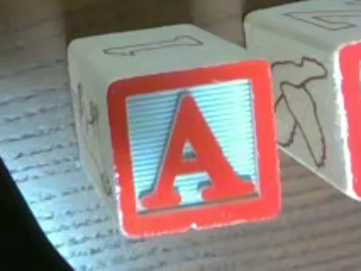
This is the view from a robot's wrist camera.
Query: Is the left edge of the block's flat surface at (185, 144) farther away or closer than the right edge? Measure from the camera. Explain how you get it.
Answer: Normal (right, down, forward): x=0.36, y=0.33, z=-0.87
Result: closer
